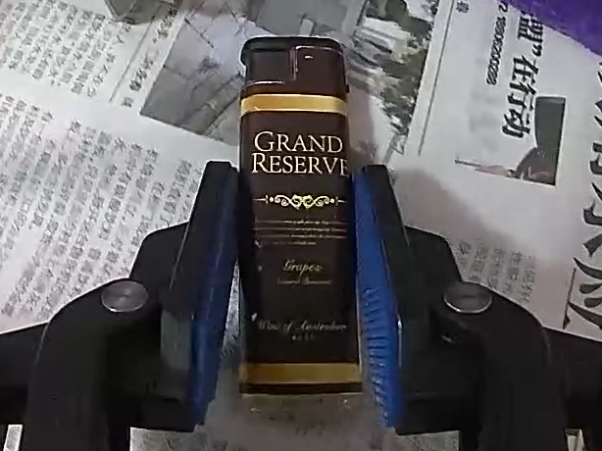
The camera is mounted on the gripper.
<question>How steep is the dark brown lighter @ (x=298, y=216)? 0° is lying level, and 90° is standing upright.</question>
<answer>1 deg.</answer>
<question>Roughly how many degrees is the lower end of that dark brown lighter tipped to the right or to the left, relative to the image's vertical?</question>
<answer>0 deg.</answer>
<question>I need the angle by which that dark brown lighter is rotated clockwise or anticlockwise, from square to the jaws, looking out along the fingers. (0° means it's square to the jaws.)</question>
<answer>0 deg.</answer>
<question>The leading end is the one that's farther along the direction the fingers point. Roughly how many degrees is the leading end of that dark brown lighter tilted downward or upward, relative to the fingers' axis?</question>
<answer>46 deg upward.</answer>
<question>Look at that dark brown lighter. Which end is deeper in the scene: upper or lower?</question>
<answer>The upper end.</answer>
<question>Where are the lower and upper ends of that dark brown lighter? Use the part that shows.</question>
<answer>(x=298, y=393) and (x=299, y=37)</answer>
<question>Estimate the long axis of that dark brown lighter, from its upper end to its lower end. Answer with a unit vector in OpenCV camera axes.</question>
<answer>x=0.00, y=0.98, z=-0.19</answer>
